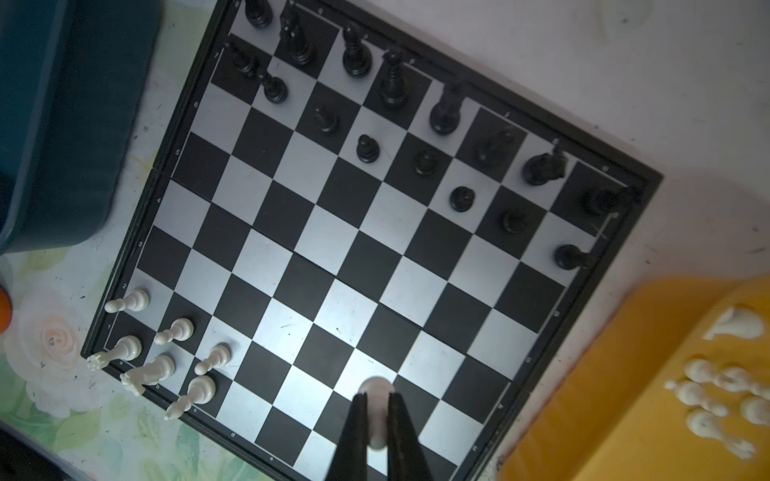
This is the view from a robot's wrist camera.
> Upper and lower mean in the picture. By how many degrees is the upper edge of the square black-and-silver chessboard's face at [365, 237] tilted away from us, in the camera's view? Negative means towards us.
-2
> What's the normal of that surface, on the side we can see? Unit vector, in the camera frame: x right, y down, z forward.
(-0.06, 0.03, -1.00)
